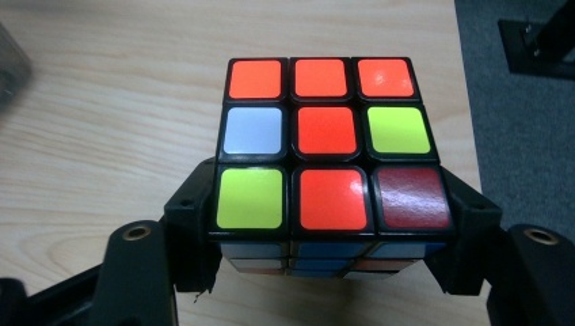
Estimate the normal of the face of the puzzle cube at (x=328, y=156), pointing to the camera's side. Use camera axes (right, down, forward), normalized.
[-0.03, -0.48, -0.88]
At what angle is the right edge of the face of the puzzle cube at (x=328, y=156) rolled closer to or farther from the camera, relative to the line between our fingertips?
Closer to the camera by 2 degrees
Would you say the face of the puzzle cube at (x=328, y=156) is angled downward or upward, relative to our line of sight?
Upward
